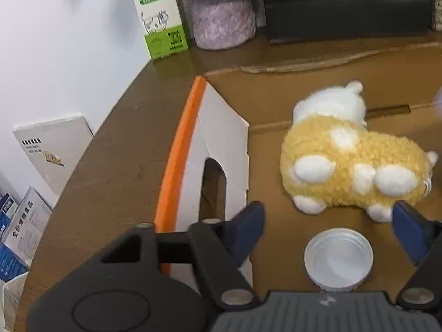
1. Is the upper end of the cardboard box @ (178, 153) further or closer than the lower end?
Further
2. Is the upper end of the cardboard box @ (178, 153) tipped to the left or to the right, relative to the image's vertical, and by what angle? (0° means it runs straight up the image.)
Right by 14 degrees
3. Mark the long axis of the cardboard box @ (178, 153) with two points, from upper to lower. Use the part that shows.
(201, 75) and (162, 233)
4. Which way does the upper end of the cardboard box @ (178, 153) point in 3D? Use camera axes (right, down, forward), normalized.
(0.08, -0.70, 0.71)
